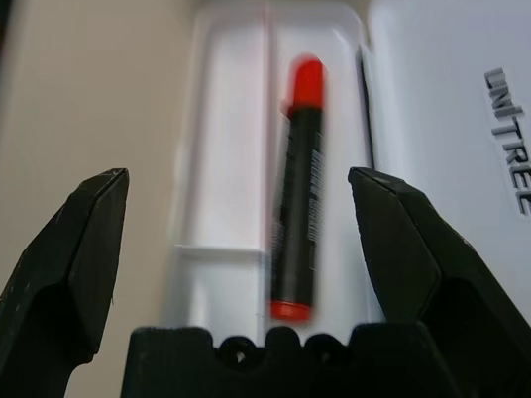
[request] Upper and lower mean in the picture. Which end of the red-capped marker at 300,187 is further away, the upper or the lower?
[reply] the upper end
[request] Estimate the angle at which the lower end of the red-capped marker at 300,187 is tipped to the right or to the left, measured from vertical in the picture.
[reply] 4 degrees to the left
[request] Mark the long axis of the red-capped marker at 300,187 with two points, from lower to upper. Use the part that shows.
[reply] 290,321 and 310,57
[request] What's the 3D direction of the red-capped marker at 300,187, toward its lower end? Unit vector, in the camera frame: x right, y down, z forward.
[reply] (-0.11, 0.93, -0.35)
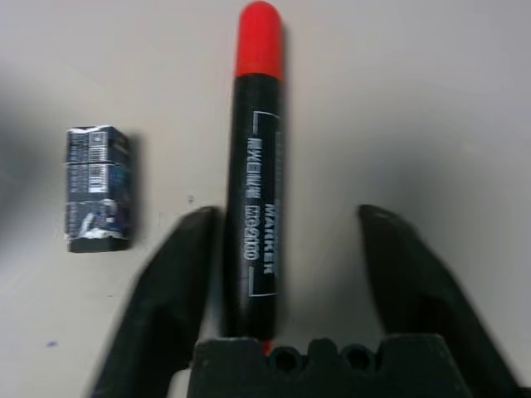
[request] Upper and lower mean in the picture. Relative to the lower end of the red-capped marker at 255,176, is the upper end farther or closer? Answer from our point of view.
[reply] farther
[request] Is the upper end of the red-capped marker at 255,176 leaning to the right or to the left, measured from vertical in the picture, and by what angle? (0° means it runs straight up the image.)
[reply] 2 degrees to the right
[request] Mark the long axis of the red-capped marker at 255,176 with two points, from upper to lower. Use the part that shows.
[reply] 261,1 and 249,340
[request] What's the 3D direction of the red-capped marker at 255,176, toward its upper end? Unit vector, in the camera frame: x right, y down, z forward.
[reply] (0.03, -0.99, 0.15)
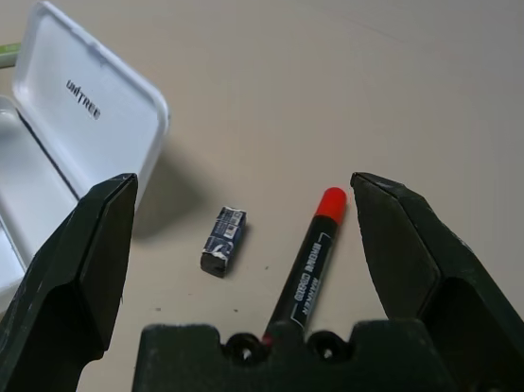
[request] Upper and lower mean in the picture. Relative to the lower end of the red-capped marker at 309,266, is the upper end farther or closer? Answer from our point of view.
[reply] farther
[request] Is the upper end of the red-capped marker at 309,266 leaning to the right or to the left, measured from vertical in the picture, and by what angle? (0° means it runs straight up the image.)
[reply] 23 degrees to the right
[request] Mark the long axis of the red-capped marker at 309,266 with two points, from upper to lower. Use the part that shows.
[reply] 341,189 and 274,348
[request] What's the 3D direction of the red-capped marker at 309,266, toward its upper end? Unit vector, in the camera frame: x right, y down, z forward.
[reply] (0.41, -0.68, 0.62)
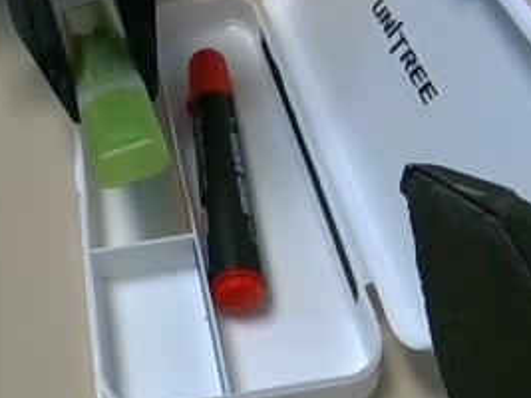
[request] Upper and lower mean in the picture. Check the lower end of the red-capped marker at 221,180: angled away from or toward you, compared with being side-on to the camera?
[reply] toward me
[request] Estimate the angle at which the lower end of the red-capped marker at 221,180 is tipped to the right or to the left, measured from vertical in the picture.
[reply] 9 degrees to the right
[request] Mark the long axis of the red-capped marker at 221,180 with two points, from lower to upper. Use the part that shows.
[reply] 241,314 and 201,49
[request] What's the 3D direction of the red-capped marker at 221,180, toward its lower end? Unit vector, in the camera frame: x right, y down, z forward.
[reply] (0.14, 0.74, -0.65)
